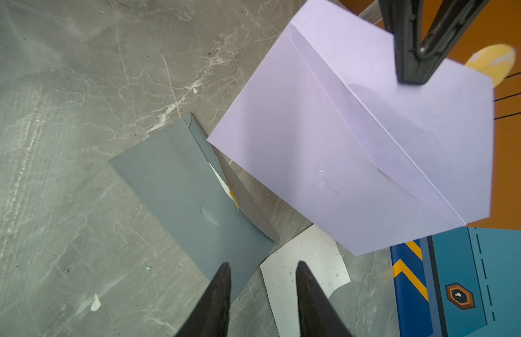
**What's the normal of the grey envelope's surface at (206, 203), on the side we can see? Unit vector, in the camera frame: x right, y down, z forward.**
x=0.52, y=-0.13, z=-0.84

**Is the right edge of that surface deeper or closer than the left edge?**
deeper

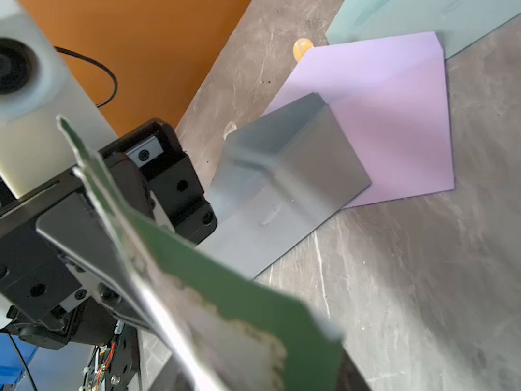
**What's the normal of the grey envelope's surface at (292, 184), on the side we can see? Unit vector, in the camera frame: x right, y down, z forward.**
x=-0.73, y=-0.40, z=-0.55

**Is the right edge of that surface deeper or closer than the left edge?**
closer

